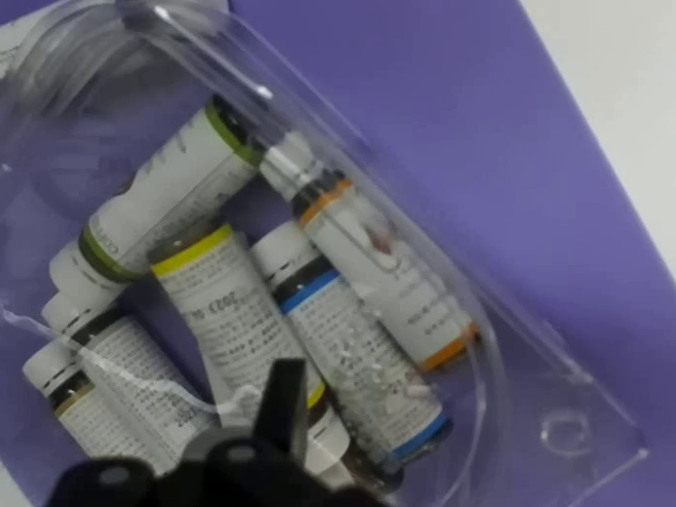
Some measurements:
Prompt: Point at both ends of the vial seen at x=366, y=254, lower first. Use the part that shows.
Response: x=457, y=360 and x=274, y=145

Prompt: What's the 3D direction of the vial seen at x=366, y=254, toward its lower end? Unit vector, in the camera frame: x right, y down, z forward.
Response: [0.64, 0.76, -0.11]

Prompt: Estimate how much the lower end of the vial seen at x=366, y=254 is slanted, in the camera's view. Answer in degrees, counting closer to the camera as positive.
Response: 5

